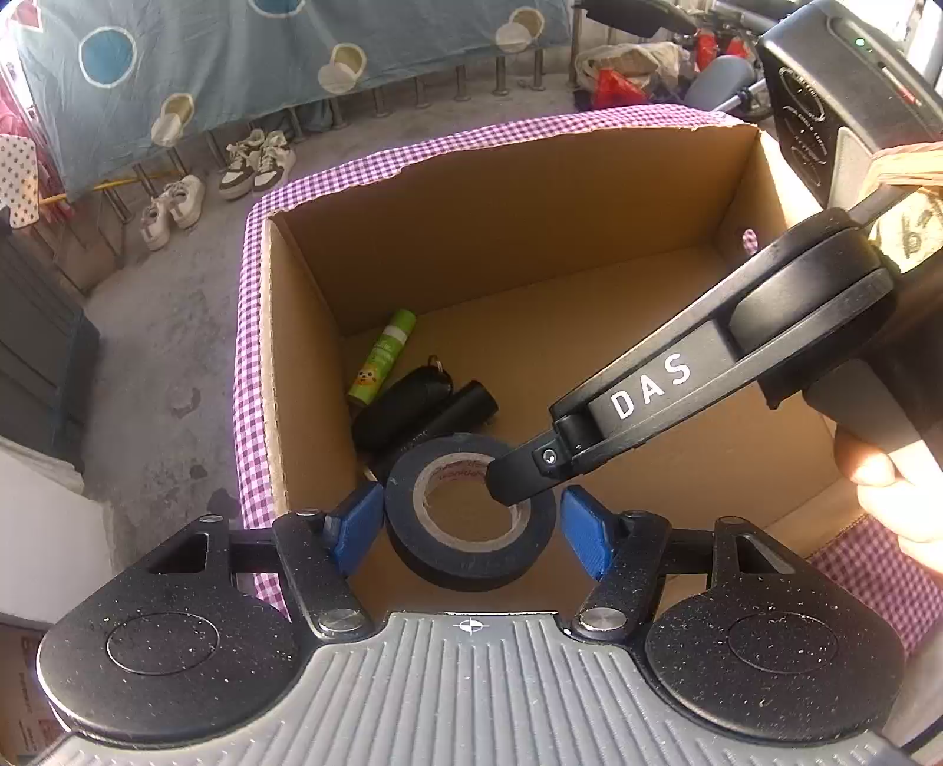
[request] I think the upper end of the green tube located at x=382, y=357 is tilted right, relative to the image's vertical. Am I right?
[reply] yes
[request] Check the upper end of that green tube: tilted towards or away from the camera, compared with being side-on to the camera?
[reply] away
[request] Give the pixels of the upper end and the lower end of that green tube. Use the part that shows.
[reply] x=409, y=311 and x=356, y=404
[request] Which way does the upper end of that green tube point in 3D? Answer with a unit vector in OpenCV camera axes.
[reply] x=0.38, y=-0.82, z=0.43
